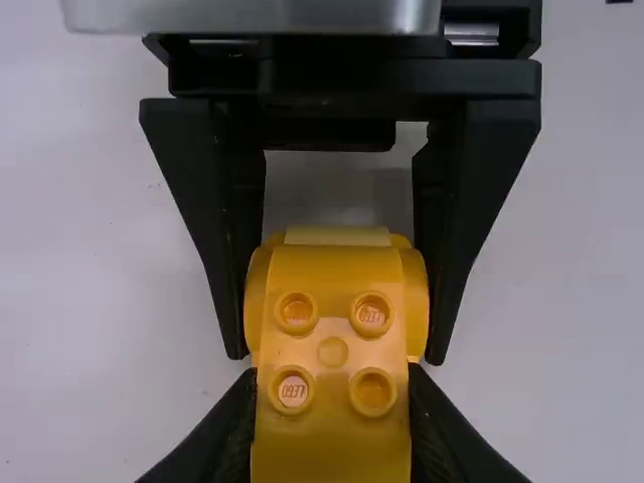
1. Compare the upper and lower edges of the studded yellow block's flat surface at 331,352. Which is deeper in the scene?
Upper
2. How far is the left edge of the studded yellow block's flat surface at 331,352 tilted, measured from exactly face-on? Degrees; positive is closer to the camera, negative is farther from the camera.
0
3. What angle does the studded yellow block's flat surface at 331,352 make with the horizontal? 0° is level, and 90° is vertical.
1°
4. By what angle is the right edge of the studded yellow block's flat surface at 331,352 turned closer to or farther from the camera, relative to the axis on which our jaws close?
0°
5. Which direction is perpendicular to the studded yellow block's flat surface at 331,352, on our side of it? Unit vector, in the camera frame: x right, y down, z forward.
[-0.02, -0.44, -0.90]
